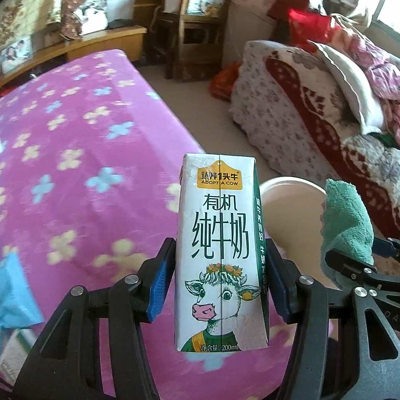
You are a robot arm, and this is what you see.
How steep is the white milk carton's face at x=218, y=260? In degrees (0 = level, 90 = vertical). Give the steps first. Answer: Normal (right, down, forward): (0.00, -0.43, -0.90)
Up: (0.13, -0.51, -0.85)
Result: 9 deg
